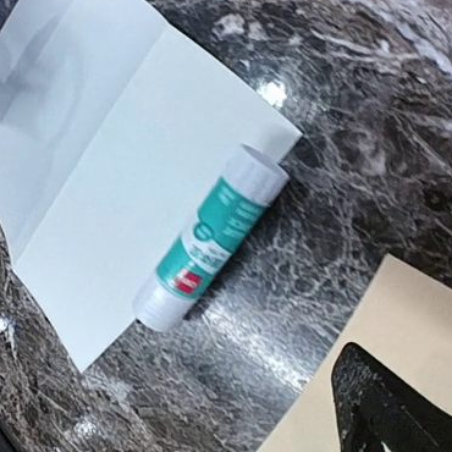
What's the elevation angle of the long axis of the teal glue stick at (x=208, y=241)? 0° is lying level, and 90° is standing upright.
1 degree
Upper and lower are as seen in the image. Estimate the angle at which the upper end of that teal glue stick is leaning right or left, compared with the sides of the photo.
35 degrees right
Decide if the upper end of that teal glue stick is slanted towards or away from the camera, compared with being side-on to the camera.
towards the camera
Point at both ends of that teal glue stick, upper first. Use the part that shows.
(x=266, y=155) and (x=146, y=325)
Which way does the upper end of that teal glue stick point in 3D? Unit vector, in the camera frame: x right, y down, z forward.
(0.54, -0.78, -0.33)
